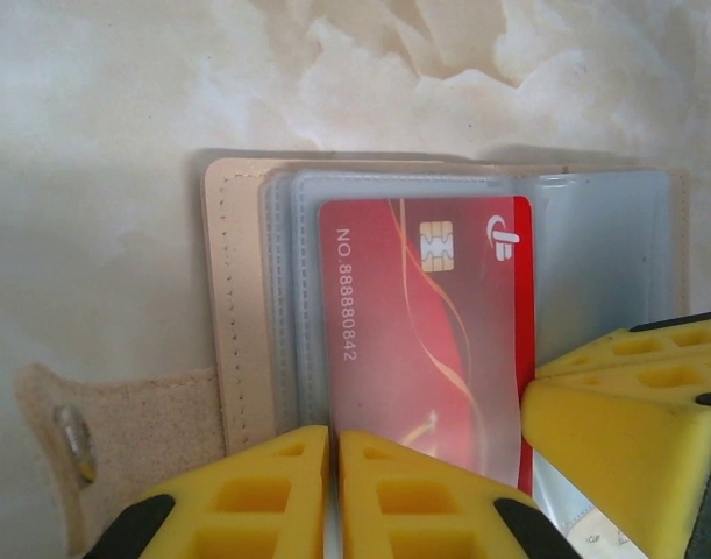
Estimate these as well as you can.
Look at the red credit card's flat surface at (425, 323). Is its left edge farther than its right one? No
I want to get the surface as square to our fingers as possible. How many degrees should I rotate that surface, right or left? Turn it left by 24 degrees
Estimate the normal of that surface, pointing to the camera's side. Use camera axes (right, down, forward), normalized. x=0.43, y=0.05, z=-0.90
